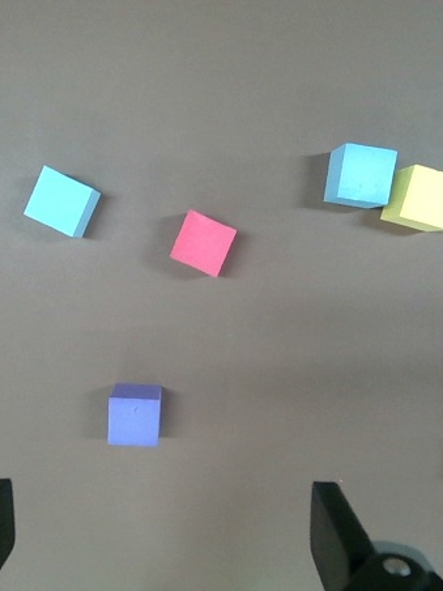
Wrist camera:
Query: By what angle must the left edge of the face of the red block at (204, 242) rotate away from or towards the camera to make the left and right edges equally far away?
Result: turn it away from the camera by 3 degrees
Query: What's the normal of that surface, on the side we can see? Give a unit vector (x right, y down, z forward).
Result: [0.08, 0.08, -0.99]
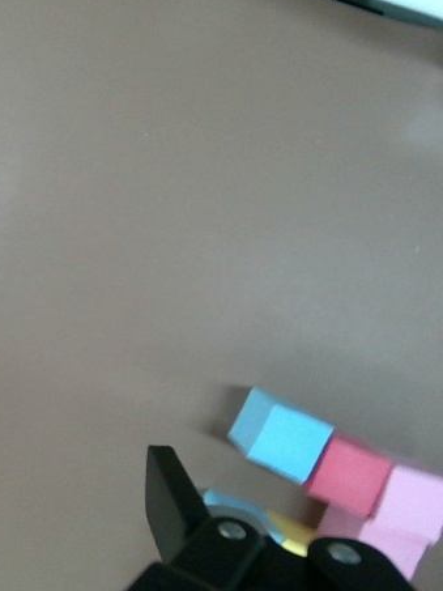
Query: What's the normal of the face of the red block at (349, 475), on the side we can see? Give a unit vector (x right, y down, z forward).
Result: [0.21, 0.05, -0.98]
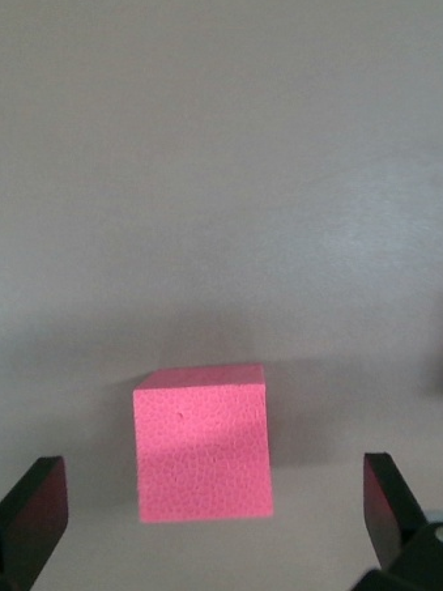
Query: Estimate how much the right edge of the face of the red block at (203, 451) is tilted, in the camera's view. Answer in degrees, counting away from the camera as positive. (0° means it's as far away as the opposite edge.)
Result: -5
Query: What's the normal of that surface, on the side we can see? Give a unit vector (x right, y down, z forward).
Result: [-0.05, 0.00, -1.00]
